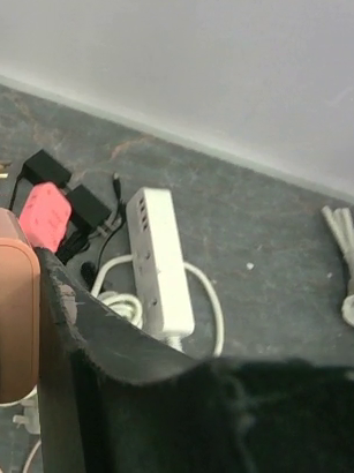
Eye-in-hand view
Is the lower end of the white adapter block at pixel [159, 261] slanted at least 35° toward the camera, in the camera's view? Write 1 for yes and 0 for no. 0
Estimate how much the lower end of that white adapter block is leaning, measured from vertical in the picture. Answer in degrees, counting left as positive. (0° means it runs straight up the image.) -8
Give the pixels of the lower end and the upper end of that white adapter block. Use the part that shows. [170, 338] and [149, 187]
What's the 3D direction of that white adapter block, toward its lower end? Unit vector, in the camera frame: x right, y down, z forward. (0.13, 0.90, -0.41)
